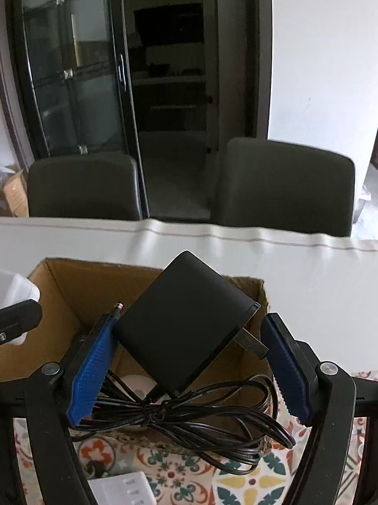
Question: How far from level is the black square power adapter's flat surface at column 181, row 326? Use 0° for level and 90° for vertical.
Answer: 27°

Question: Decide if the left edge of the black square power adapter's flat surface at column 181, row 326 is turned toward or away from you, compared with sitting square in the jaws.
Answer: Away from me

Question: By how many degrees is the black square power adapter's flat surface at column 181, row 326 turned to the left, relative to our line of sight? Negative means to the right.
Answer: 12

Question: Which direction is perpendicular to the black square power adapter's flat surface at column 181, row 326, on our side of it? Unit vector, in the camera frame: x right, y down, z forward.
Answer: [-0.18, -0.36, -0.92]

